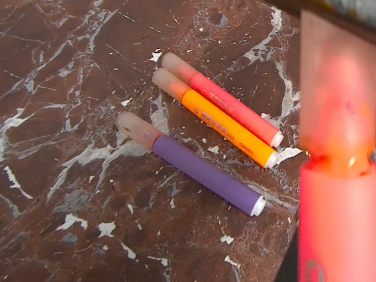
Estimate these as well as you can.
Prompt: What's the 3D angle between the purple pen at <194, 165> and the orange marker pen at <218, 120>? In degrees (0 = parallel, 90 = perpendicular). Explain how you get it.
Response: Ends: right <262, 210>; left <119, 115>
Axis, left to right (right, down, forward): [0.76, 0.54, -0.36]
Other ends: right <275, 165>; left <156, 70>
Other axis, left to right: [0.70, 0.60, -0.38]
Result: 5°

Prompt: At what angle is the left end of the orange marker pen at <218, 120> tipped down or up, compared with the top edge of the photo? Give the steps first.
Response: Ends: left <156, 70>; right <275, 165>
Result: up by 38°

